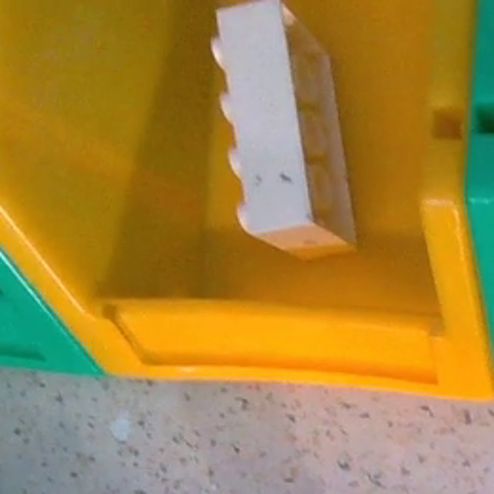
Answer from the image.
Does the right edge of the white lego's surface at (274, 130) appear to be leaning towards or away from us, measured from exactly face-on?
towards
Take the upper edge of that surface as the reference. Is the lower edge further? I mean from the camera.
no
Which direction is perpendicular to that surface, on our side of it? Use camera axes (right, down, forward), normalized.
x=-0.51, y=-0.20, z=-0.84
